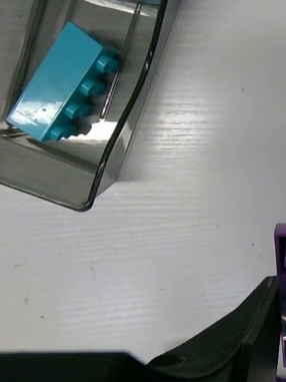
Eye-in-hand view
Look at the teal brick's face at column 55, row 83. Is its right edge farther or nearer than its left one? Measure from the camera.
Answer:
nearer
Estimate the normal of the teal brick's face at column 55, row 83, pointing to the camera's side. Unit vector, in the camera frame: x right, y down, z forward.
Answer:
x=-0.18, y=0.18, z=-0.97
